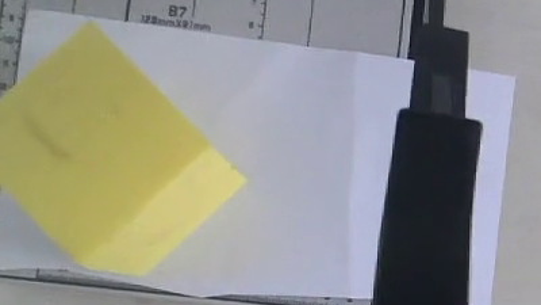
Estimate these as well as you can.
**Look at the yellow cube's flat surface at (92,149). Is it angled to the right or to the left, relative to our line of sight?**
Left

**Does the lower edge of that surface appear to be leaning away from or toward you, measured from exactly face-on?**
Toward

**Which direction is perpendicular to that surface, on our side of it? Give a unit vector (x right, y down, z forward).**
(-0.17, -0.24, -0.96)

